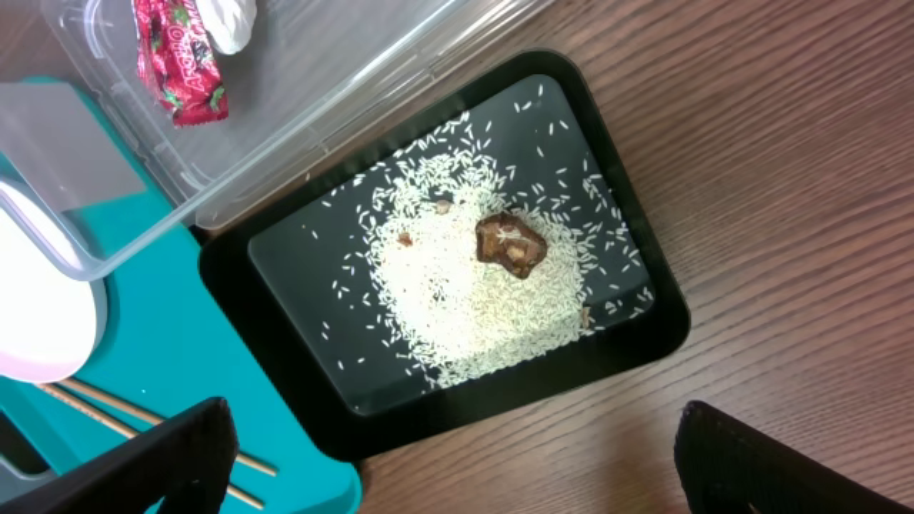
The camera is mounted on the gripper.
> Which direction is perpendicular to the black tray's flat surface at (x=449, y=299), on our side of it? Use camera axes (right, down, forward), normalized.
(-0.19, 0.32, -0.93)
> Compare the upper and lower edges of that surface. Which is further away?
Lower
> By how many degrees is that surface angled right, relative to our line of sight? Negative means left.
-13
